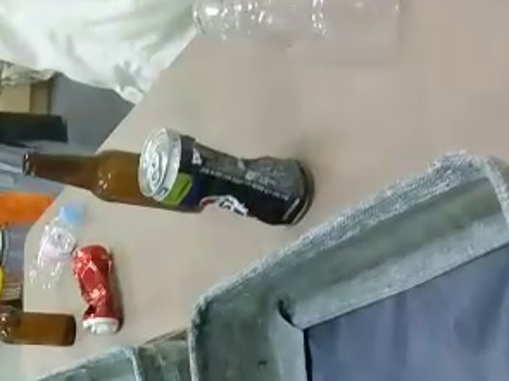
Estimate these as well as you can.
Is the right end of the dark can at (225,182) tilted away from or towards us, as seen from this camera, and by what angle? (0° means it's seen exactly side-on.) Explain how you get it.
Ends: right (311,203); left (139,163)
Axis, left to right (right, down, forward): (0.85, 0.20, 0.49)
Result: 27 deg away
